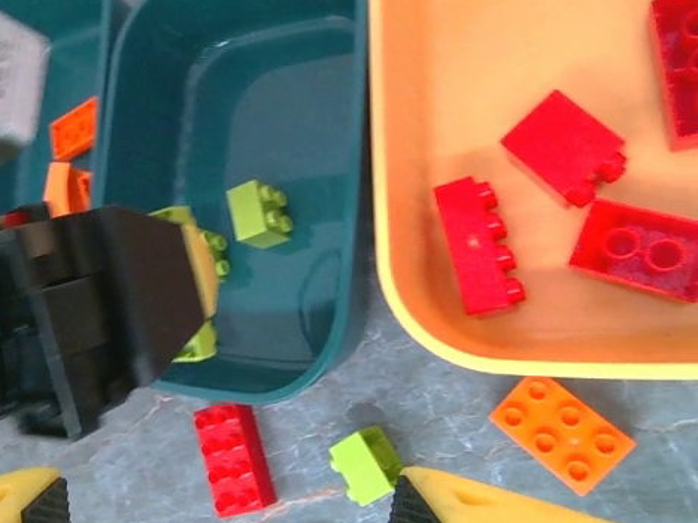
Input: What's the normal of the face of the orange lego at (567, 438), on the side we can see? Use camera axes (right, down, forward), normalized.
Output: (-0.37, -0.14, -0.92)
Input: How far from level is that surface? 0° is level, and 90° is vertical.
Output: 1 degree
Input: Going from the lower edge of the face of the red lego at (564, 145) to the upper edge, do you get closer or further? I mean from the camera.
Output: Further
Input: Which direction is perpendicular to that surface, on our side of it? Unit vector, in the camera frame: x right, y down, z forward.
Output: (-0.38, -0.13, -0.92)
